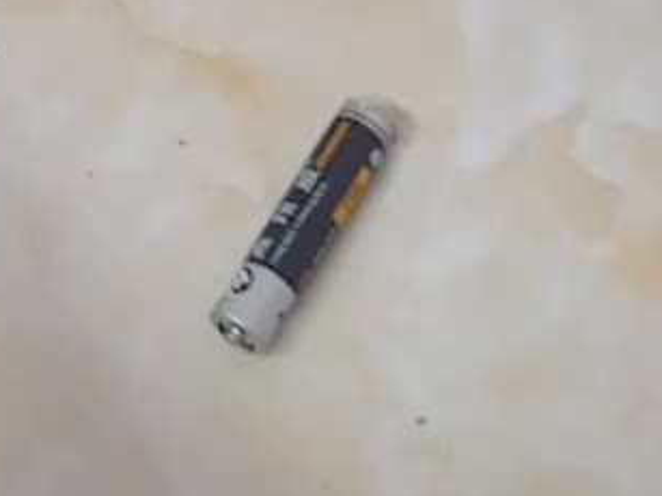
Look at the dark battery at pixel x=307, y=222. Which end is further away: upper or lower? the upper end
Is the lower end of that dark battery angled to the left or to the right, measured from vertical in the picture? to the left
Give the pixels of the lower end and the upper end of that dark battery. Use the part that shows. x=233, y=345 and x=381, y=99
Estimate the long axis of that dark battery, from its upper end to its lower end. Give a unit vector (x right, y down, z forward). x=-0.49, y=0.78, z=-0.39
